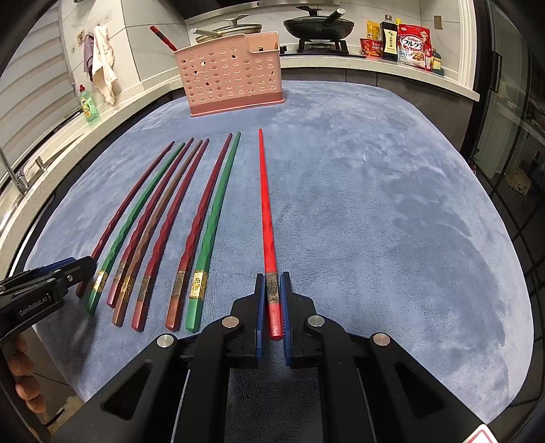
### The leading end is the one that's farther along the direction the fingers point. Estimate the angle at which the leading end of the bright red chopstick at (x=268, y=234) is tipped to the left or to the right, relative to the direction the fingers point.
6° left

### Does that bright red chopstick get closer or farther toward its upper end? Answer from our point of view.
farther

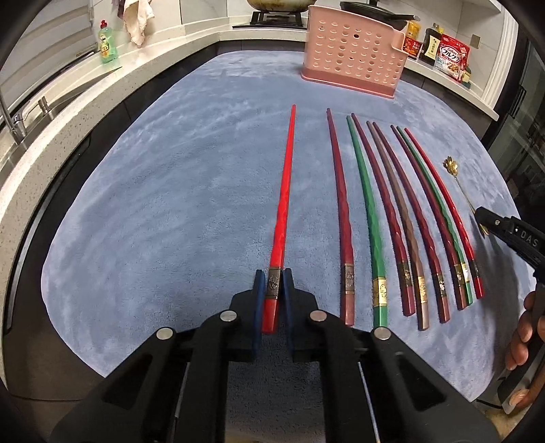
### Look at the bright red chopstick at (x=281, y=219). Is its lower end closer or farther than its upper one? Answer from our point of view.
closer

